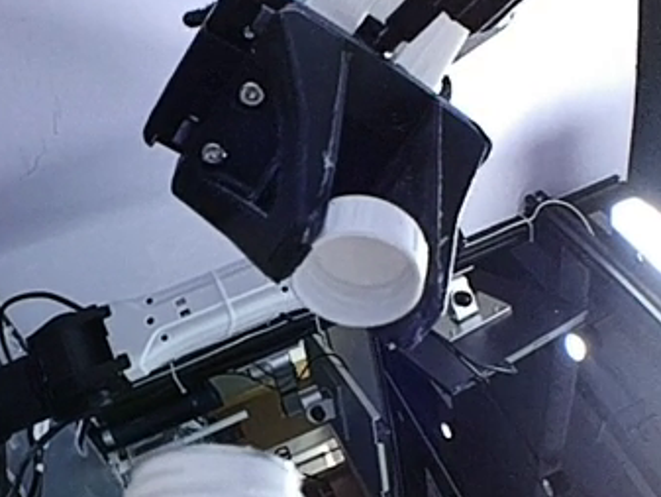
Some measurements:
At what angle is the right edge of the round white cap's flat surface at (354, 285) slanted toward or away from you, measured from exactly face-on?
10 deg toward.
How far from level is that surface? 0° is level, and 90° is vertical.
59 deg.
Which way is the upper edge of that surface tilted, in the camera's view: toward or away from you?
Toward.
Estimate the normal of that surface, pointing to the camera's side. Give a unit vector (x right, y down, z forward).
x=-0.14, y=0.68, z=-0.72
